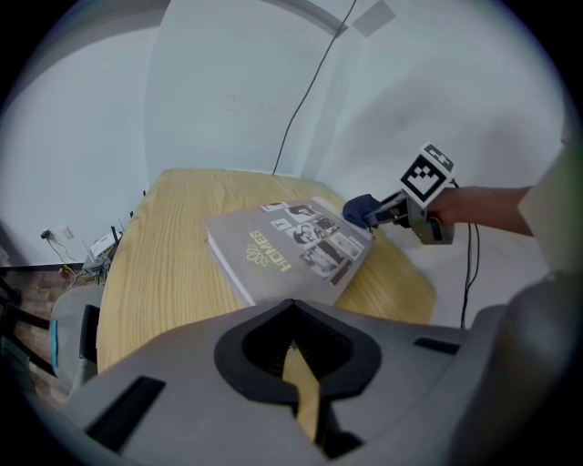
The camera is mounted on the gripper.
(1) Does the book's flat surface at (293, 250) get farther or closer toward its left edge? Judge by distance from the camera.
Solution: closer
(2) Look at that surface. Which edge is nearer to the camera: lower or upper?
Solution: the lower edge
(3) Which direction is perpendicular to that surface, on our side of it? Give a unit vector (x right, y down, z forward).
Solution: [0.32, -0.73, -0.60]
